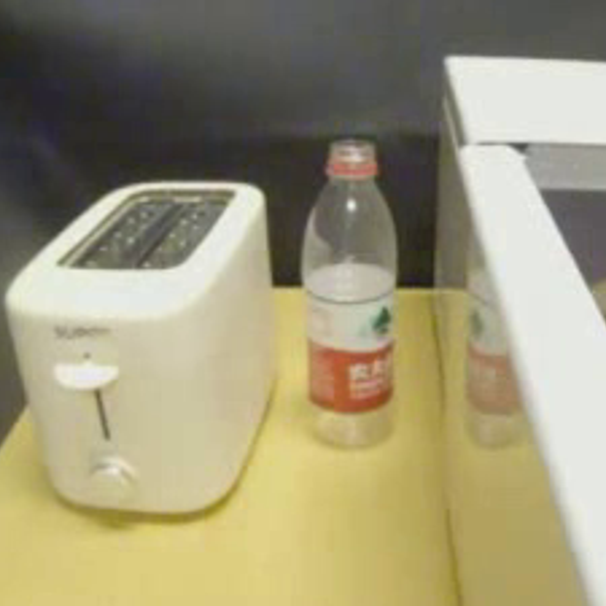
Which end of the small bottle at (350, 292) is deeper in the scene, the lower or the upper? the lower end
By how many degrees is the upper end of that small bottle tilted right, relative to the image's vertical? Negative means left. 0
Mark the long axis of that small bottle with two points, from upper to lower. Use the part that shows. (353, 138) and (352, 445)
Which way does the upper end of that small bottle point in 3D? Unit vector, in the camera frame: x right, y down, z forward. [-0.02, -0.97, -0.26]
